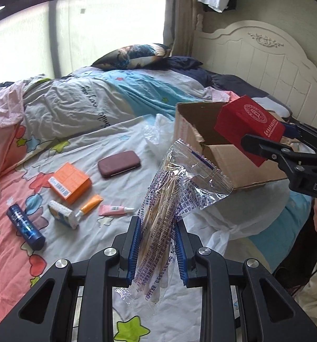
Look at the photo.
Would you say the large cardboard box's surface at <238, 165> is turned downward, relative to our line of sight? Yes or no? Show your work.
Normal (right, down, forward): [0.02, -0.61, -0.80]
Result: No.
